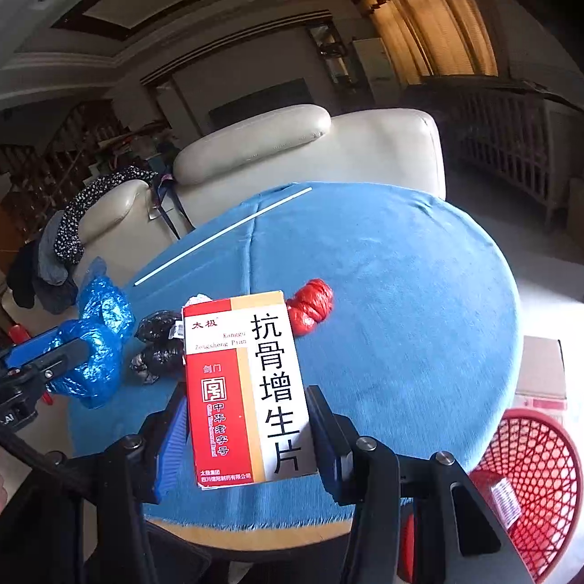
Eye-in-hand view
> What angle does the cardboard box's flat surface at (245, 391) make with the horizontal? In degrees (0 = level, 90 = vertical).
28 degrees
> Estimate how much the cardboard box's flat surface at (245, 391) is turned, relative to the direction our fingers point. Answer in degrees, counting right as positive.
-5
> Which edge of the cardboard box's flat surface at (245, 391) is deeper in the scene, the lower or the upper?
upper
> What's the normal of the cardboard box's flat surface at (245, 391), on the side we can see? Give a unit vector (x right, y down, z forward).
(0.08, -0.54, -0.84)
